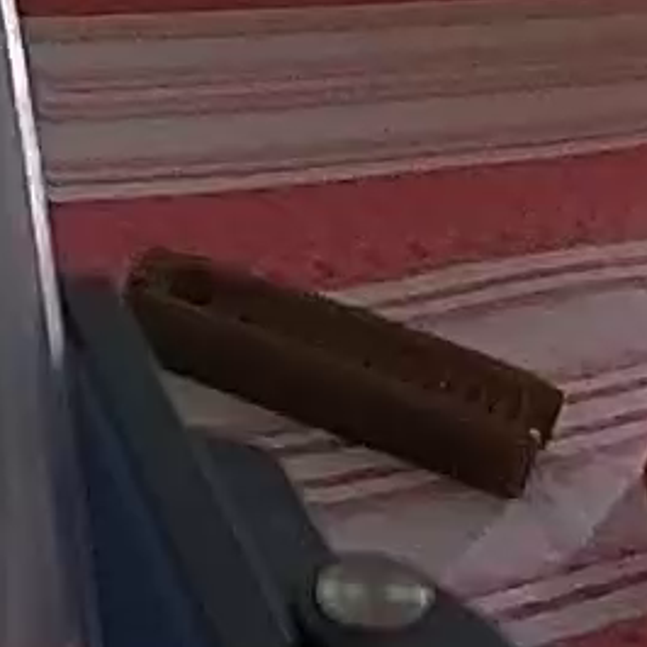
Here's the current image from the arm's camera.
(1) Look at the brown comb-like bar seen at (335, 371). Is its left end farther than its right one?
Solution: Yep
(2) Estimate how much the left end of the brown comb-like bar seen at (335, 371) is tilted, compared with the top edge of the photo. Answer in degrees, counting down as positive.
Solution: -21
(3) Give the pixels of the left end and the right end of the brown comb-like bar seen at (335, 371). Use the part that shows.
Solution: (122, 287) and (548, 452)
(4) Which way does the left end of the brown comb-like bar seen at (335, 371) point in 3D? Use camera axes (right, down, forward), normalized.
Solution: (-0.91, -0.35, 0.22)
